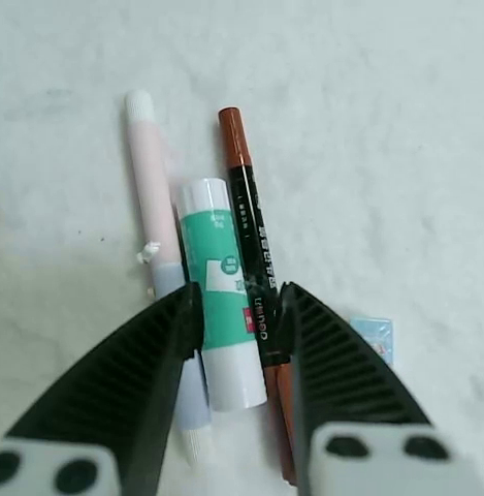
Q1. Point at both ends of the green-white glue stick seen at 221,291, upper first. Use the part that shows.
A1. 201,178 and 243,409

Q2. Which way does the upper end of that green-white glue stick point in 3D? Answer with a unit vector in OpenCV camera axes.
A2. [-0.19, -0.97, 0.14]

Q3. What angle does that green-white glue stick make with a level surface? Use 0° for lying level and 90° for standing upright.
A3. 3 degrees

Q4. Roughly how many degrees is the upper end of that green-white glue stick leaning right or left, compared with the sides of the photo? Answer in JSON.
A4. {"direction": "left", "degrees": 10}

